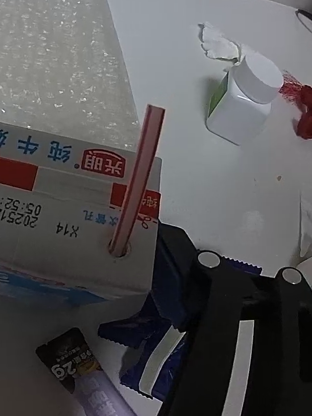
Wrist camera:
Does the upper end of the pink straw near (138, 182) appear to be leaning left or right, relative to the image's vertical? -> Right
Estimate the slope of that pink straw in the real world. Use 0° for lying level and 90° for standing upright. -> 48 degrees
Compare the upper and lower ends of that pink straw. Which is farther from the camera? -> Lower
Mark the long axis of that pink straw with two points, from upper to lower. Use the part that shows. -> (157, 106) and (115, 256)
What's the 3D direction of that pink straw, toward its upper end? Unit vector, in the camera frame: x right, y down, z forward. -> (0.28, -0.87, -0.40)
